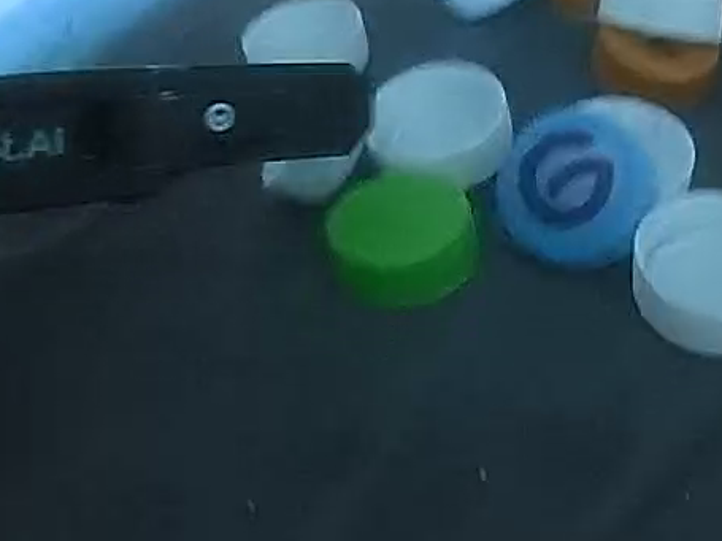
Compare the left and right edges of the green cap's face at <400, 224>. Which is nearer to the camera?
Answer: the right edge
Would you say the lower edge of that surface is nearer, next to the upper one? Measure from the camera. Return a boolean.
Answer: true
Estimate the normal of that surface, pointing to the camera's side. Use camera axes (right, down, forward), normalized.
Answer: x=-0.18, y=-0.62, z=-0.77
